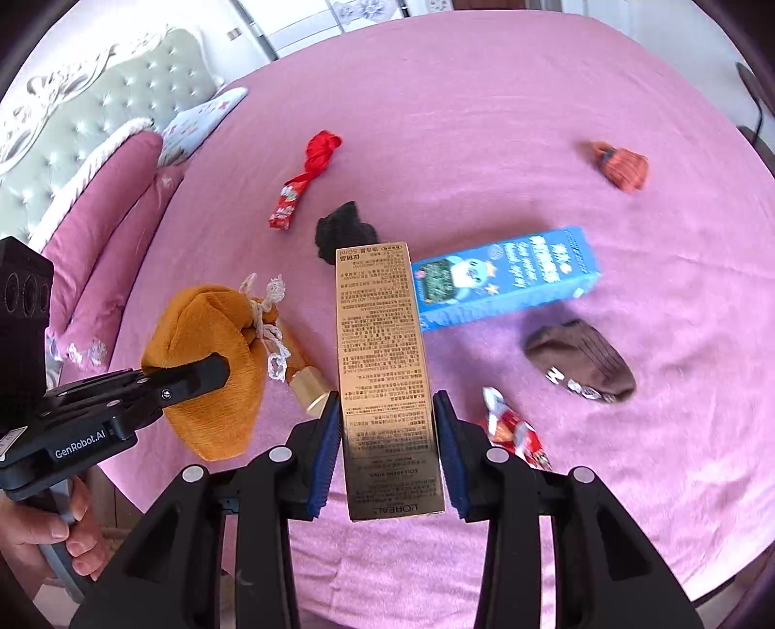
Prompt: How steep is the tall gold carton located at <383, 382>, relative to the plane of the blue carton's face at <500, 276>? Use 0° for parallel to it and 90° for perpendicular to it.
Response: 5°

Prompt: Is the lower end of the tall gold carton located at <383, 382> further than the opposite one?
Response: no

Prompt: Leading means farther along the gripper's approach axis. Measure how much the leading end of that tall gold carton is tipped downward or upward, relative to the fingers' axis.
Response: 51° up

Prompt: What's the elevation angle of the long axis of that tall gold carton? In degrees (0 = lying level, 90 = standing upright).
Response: 1°

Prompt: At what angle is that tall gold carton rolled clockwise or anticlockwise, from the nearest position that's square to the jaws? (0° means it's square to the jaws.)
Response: 7° anticlockwise

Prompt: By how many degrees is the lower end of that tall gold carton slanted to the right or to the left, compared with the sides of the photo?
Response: 6° right

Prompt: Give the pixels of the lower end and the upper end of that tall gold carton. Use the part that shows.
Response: <398, 518> and <370, 244>

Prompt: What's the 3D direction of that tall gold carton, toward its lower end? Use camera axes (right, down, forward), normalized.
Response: [0.10, 0.89, -0.44]

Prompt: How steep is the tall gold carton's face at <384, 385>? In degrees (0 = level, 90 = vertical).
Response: 14°

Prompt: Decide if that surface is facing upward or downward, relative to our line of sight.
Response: up

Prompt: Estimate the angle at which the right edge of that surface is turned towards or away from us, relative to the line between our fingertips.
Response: 5° towards

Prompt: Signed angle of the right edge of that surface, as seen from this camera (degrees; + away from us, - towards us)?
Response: -5

